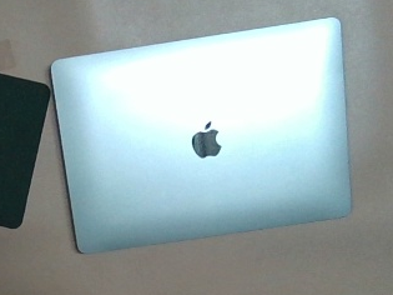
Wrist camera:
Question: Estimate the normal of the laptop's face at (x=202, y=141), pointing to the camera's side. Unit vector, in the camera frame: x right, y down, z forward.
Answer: (0.25, 0.03, -0.97)

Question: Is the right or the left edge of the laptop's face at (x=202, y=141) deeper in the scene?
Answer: right

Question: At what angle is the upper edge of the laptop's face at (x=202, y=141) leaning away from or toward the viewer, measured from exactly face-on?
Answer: 1 deg toward

